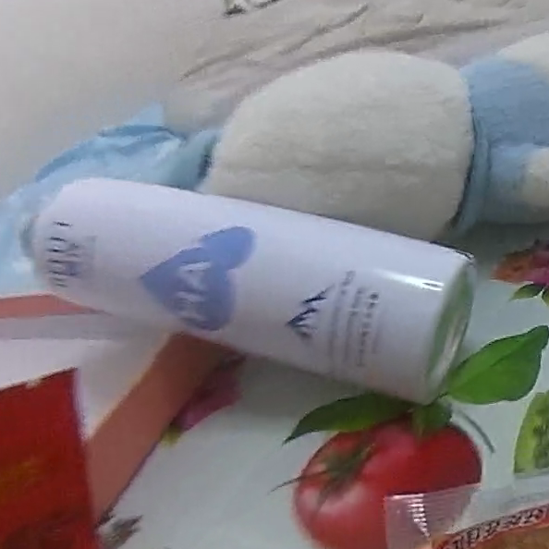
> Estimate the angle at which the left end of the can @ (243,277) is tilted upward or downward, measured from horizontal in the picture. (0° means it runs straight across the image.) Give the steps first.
Ends: left (27,223); right (460,344)
Result: 16 degrees upward
